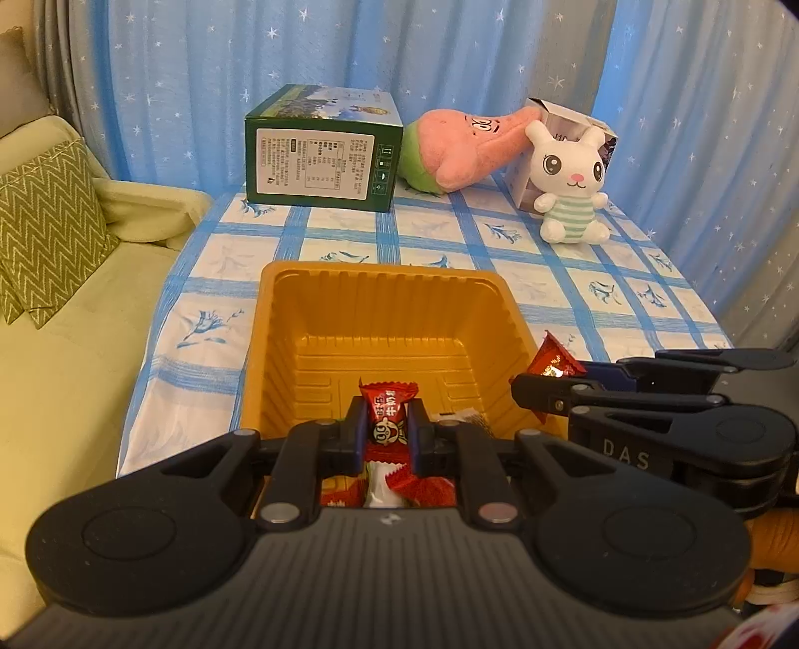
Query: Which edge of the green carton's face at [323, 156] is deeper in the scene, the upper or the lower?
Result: lower
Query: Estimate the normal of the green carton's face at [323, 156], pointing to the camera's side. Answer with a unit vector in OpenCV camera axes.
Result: (0.08, 0.69, -0.72)
